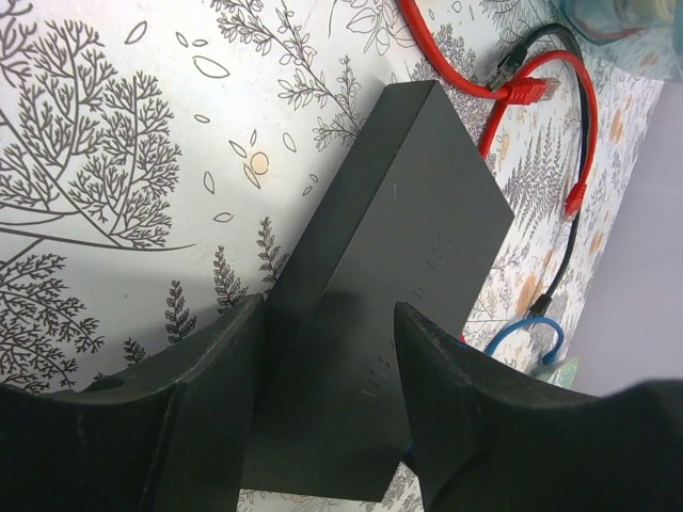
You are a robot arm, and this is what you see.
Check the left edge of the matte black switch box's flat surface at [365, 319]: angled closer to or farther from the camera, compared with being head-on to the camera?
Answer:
closer to the camera
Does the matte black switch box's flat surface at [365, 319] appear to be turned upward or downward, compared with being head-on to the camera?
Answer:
downward
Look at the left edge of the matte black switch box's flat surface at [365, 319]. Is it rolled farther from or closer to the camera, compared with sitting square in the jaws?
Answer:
closer to the camera
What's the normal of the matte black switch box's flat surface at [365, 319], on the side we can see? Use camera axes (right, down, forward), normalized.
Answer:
(0.66, 0.21, -0.72)
